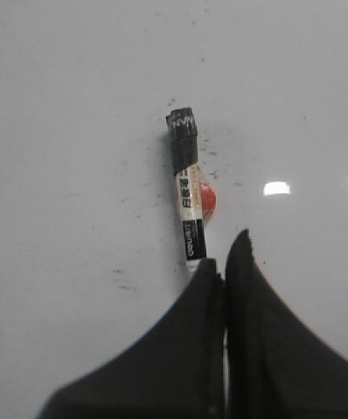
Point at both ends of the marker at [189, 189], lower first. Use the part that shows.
[197, 269] and [180, 108]
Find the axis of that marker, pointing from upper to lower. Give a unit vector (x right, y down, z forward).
x=0.10, y=0.99, z=-0.04
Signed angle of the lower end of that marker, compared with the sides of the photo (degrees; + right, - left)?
6
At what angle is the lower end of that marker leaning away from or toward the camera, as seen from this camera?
Toward the camera by 5°
